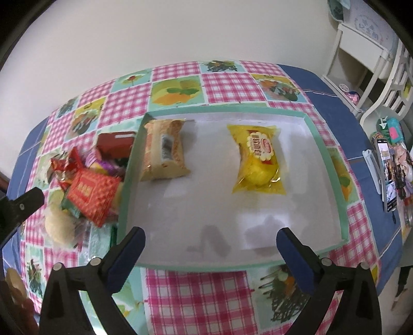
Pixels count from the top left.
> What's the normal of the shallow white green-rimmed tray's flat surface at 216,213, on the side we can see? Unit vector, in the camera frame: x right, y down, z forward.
[-0.04, -0.50, -0.87]
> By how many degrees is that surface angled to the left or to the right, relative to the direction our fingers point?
to the left by 2°
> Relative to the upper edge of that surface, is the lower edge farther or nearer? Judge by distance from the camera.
nearer
